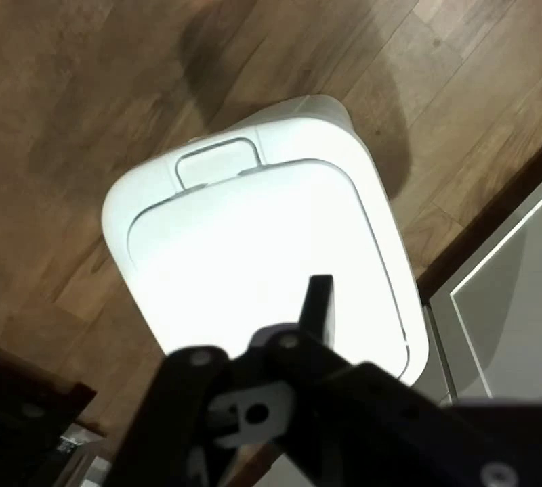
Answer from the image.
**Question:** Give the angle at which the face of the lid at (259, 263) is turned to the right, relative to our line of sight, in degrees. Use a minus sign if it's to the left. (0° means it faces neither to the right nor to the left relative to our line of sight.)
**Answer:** -10

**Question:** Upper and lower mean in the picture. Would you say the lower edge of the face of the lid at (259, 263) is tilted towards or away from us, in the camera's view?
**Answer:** away

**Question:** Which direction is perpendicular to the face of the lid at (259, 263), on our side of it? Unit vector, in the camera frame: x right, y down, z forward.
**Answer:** [-0.14, 0.42, -0.89]

